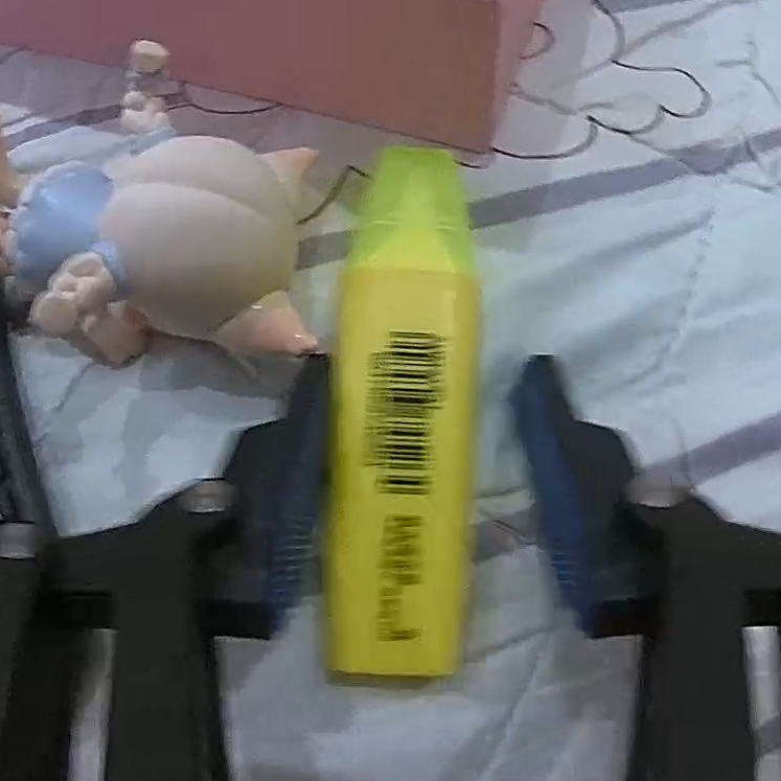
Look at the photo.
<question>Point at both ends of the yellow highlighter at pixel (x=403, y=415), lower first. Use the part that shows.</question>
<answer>(x=392, y=677) and (x=415, y=148)</answer>
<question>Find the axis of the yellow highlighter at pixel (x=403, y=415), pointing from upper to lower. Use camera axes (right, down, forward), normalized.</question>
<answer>[-0.05, 0.98, -0.19]</answer>
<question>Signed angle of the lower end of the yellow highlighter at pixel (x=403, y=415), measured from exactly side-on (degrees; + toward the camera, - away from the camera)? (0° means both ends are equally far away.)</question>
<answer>11</answer>
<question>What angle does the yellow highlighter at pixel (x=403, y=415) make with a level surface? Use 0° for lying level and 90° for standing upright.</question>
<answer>6°.</answer>
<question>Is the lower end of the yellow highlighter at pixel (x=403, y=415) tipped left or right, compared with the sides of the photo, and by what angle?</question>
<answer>3° left.</answer>
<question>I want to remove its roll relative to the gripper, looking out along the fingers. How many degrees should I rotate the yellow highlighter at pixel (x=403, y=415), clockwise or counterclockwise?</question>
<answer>Turn it 3° counterclockwise.</answer>
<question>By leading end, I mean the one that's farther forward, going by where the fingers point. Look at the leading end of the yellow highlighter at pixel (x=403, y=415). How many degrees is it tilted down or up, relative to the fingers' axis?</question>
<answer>48° up.</answer>
